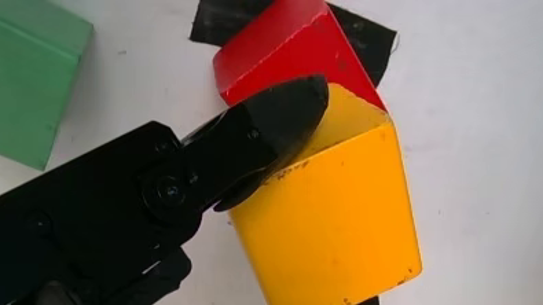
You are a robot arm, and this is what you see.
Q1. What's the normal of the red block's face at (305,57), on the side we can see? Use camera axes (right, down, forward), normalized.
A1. (0.14, 0.38, -0.92)

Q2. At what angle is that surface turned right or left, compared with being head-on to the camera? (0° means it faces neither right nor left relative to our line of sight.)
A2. 11 degrees right

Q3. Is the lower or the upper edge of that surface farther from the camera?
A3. the lower edge

